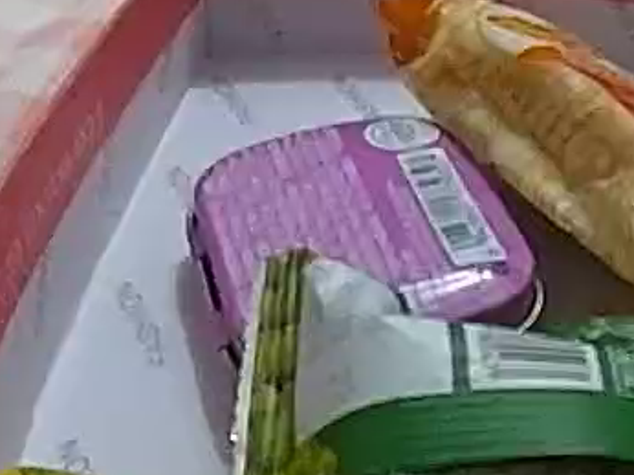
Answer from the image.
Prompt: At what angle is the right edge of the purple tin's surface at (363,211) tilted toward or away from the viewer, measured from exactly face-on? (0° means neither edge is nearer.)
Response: toward the viewer by 5 degrees

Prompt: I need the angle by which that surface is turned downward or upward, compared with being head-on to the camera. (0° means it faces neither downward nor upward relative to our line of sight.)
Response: upward by 53 degrees

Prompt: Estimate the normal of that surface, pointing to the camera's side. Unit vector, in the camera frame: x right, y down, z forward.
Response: x=-0.09, y=-0.79, z=-0.61

